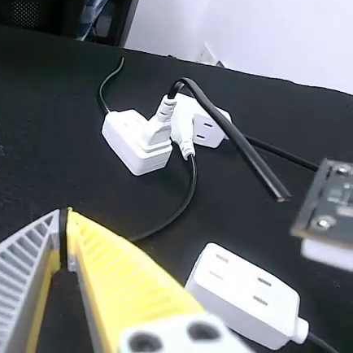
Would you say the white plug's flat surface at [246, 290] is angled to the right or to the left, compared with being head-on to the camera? right
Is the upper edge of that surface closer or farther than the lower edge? farther
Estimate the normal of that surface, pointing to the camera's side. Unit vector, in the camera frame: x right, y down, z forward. x=0.27, y=-0.74, z=-0.62
